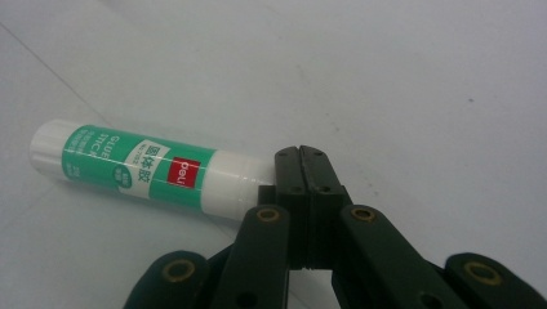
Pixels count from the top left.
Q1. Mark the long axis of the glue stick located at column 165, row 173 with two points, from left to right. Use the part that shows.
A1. column 32, row 141 and column 269, row 198

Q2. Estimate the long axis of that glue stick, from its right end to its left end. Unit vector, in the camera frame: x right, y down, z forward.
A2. x=-0.97, y=-0.23, z=0.04

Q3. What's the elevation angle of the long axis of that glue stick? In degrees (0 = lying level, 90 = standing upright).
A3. 2 degrees

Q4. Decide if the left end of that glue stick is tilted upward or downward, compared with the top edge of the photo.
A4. Up

